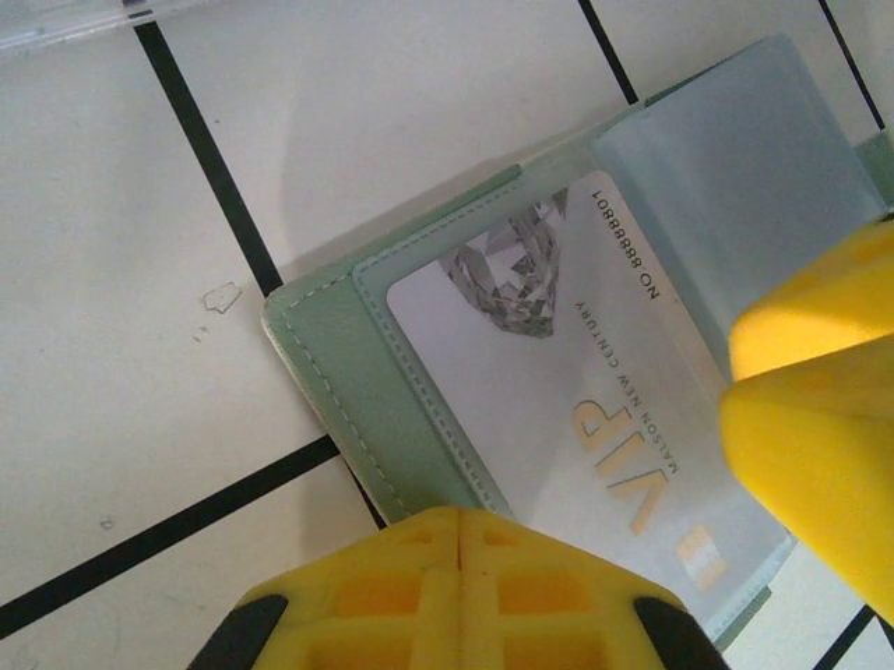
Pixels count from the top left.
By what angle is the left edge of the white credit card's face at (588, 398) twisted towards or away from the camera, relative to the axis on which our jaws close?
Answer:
towards by 21°
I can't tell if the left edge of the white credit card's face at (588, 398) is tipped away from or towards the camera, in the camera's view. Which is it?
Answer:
towards
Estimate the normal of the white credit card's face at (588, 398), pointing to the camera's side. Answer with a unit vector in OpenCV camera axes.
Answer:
(0.35, -0.16, -0.92)
